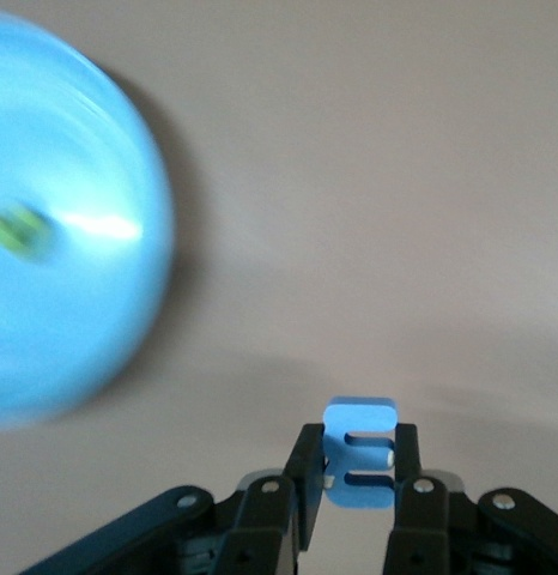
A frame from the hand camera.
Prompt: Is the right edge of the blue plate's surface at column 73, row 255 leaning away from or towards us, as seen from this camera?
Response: towards

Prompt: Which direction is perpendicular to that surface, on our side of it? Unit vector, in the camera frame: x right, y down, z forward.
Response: x=-0.33, y=-0.01, z=-0.94

